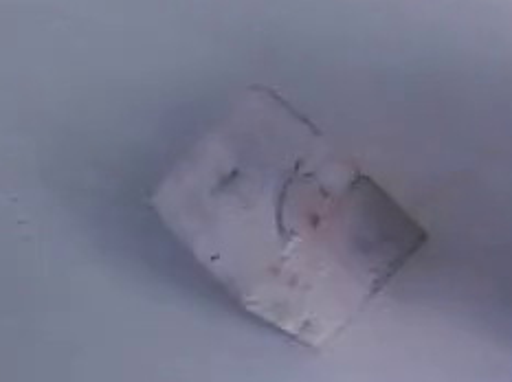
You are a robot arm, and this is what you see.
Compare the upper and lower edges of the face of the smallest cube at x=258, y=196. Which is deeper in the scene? the upper edge
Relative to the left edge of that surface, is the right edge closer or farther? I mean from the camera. closer
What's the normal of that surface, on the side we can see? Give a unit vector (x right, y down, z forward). x=-0.50, y=-0.39, z=-0.77
